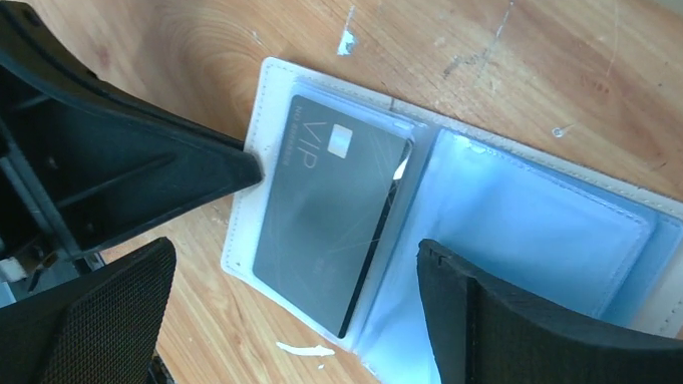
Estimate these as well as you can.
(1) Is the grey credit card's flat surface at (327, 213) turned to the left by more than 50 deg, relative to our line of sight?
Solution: No
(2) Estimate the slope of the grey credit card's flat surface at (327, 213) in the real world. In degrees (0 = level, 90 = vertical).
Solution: 2 deg
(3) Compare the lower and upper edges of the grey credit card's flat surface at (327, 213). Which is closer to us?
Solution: The upper edge
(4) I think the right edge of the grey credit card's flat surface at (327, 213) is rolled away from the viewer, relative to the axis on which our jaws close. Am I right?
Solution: No
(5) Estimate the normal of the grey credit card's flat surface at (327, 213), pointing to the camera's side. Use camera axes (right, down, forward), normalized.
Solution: (-0.55, 0.15, -0.82)
